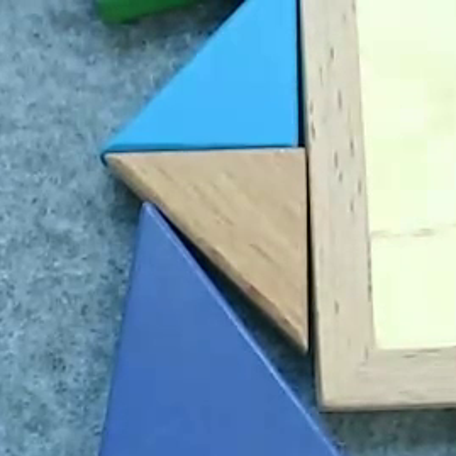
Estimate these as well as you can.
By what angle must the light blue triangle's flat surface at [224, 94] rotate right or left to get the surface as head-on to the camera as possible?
Turn it right by 3 degrees
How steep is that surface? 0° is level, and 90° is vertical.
1 degree
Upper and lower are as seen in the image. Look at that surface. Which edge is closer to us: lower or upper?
Lower
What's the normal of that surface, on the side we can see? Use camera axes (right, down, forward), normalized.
x=-0.03, y=-0.31, z=-0.95
